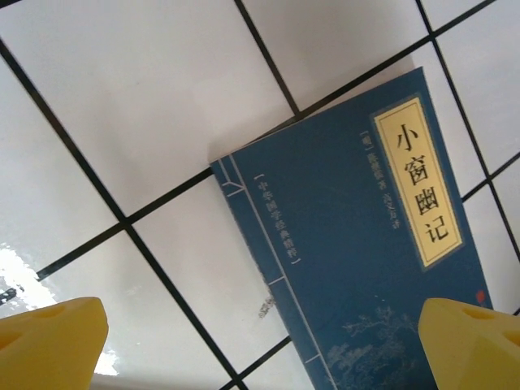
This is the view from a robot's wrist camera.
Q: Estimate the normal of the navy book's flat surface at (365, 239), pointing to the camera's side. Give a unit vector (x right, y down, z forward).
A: (0.29, 0.07, -0.96)
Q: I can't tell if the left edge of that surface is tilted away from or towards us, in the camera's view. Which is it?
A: Towards
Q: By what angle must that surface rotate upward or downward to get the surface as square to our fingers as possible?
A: Turn it down by 22 deg
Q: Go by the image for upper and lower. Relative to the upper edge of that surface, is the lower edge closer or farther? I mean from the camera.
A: Farther
